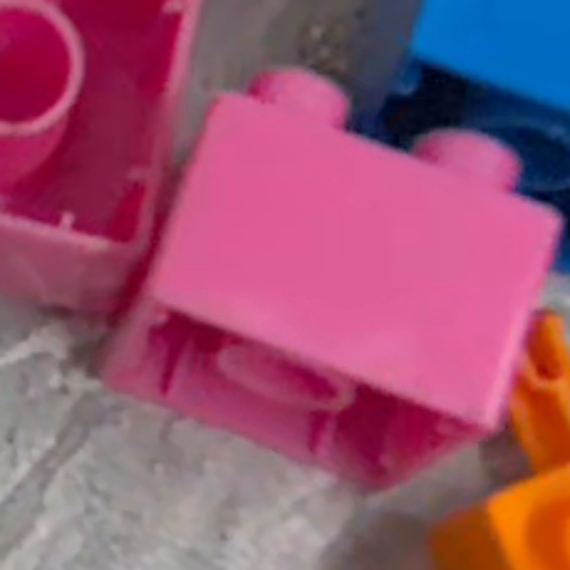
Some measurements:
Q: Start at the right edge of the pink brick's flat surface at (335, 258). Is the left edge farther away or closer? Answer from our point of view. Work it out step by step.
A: Normal (right, down, forward): [0.20, -0.22, -0.95]
Result: closer
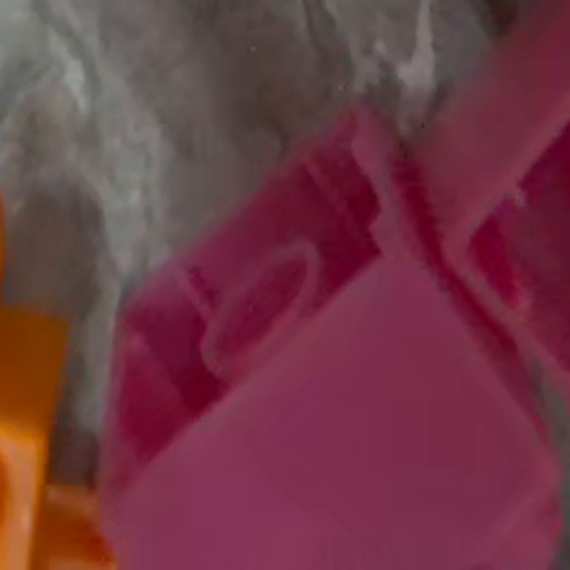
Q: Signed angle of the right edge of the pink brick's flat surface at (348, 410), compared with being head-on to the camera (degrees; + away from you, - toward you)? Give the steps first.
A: Normal (right, down, forward): [0.02, 0.32, -0.95]
Result: 3
